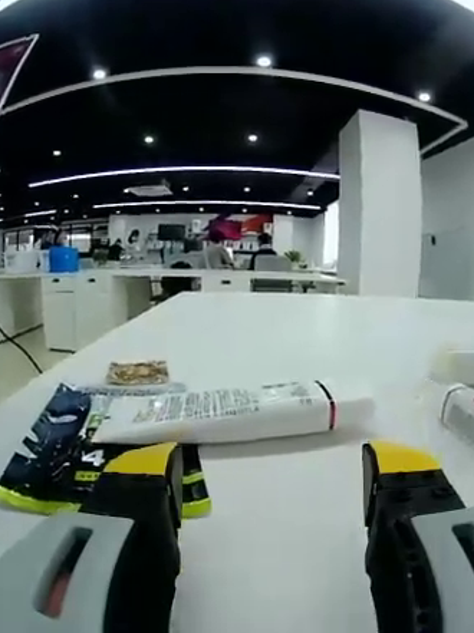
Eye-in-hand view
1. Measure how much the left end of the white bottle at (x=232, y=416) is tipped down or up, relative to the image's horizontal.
Down by 4 degrees.
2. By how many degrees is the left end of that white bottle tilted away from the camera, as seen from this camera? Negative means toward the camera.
4
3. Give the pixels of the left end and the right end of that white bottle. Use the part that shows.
(x=92, y=418) and (x=372, y=397)
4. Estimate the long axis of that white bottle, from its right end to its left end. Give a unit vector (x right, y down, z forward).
(-1.00, 0.08, 0.02)
